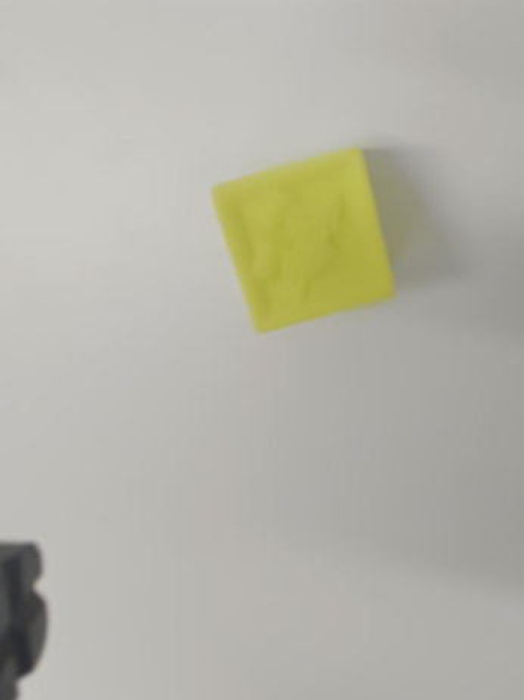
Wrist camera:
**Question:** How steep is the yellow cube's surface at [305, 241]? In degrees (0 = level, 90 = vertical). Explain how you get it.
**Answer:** Normal (right, down, forward): x=-0.15, y=0.17, z=-0.97
Up: x=-0.15, y=0.21, z=-0.97
Result: 3 deg

